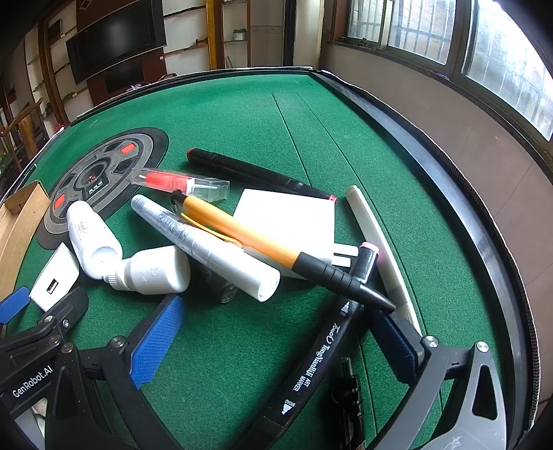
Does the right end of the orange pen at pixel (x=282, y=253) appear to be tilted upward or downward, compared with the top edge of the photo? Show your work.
Ends: right (x=394, y=309); left (x=171, y=194)
Result: downward
